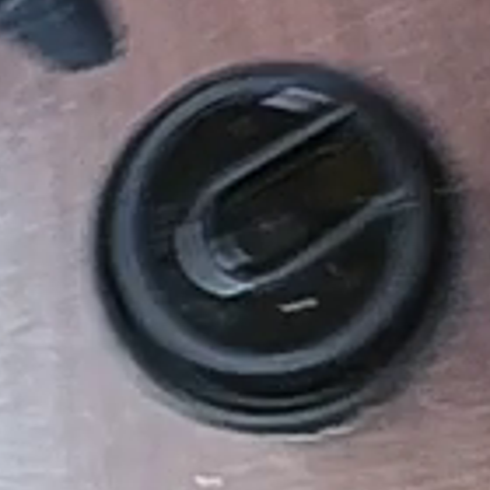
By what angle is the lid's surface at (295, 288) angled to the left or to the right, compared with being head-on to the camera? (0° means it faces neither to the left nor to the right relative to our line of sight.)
7° left
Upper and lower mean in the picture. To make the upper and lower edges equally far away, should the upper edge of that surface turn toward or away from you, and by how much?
turn it 5° toward me
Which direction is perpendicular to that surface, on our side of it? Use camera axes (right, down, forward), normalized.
[-0.16, -0.13, -0.98]
